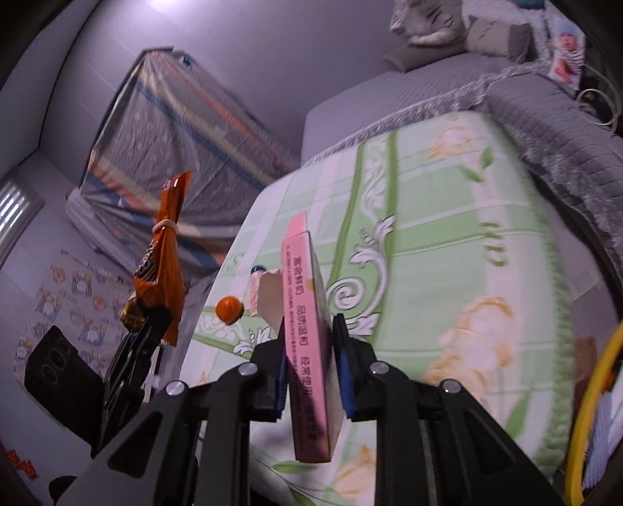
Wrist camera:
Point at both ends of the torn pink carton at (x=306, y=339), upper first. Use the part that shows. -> (x=294, y=212) and (x=321, y=463)
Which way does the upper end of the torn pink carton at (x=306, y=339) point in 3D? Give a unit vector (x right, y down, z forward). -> x=-0.10, y=-0.93, z=0.36
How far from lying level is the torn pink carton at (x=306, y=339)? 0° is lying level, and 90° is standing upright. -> 21°
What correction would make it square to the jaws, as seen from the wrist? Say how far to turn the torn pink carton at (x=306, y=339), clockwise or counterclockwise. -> turn it clockwise by 7°
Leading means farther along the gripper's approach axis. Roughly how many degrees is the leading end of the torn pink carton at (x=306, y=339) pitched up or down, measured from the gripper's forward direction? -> up by 57°
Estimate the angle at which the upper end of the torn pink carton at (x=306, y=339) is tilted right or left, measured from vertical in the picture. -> left by 6°
